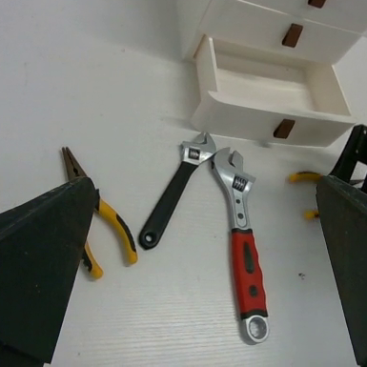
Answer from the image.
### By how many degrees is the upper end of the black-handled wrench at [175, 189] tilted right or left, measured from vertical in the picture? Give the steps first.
Ends: upper [206, 132]; lower [142, 248]
Result: 29° right

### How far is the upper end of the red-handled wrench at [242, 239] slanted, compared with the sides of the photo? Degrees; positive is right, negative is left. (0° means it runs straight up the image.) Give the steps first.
Ends: upper [230, 147]; lower [256, 343]
Result: -8

